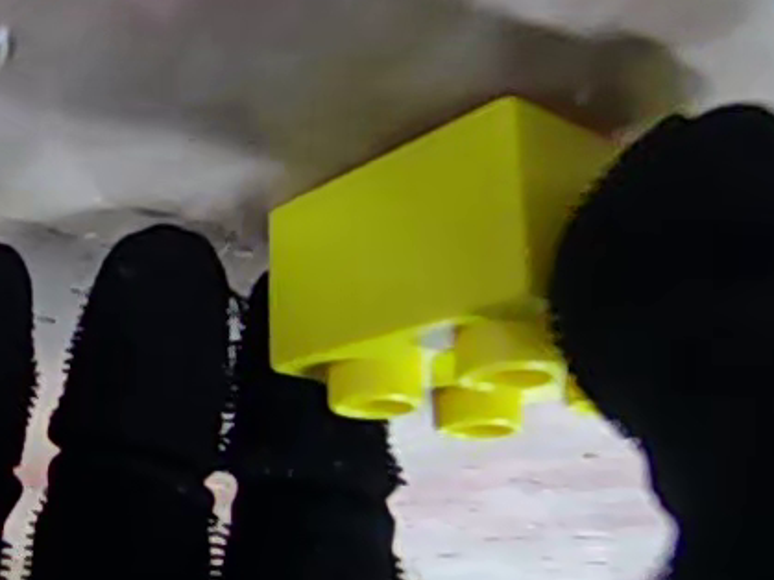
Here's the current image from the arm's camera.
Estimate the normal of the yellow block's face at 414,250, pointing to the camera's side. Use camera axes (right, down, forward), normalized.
x=-0.60, y=-0.19, z=-0.78
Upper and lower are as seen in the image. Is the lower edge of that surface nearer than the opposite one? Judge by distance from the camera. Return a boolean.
True
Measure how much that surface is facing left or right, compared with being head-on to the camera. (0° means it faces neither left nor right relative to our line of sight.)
37° left
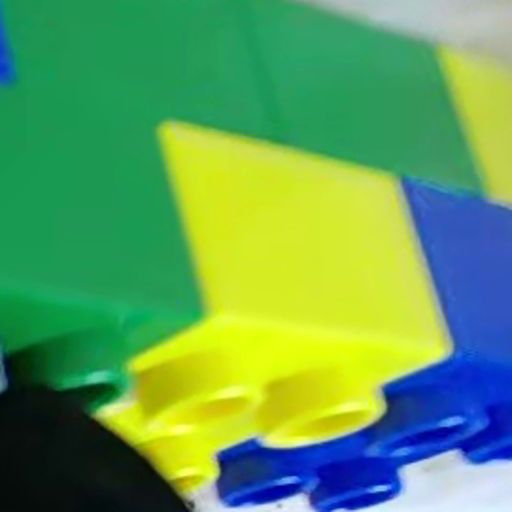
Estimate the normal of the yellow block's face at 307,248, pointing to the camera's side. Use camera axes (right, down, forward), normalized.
x=0.75, y=-0.46, z=-0.47
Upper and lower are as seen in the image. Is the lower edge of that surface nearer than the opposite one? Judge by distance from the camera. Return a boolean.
True
